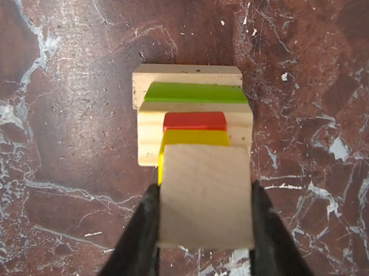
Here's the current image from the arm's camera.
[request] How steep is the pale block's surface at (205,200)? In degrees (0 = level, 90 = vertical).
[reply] 40 degrees.
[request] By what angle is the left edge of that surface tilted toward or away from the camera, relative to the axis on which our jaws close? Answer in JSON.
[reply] {"direction": "none", "degrees": 0}
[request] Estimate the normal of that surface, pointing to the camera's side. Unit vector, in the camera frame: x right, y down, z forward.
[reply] x=-0.05, y=-0.21, z=-0.98
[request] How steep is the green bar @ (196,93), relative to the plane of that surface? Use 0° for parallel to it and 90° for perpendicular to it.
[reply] 2 degrees.
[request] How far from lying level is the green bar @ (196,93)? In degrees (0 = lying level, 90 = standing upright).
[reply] 1 degree.
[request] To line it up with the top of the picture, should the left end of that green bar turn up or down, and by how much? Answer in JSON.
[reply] {"turn": "down", "degrees": 2}
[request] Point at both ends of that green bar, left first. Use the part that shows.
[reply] (144,91) and (247,95)
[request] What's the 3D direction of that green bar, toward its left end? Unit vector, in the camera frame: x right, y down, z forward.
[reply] x=-1.00, y=-0.04, z=0.02
